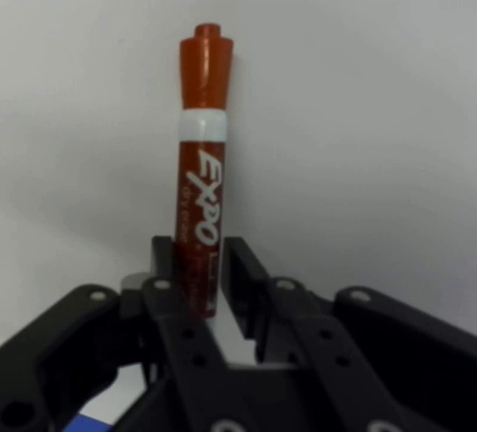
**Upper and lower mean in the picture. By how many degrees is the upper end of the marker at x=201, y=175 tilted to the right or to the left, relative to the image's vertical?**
2° right.

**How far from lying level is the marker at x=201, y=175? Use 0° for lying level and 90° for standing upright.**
17°.

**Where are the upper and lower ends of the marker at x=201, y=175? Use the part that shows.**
x=207, y=23 and x=195, y=317

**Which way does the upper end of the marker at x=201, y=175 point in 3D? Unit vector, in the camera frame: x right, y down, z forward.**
x=0.05, y=-0.98, z=-0.17

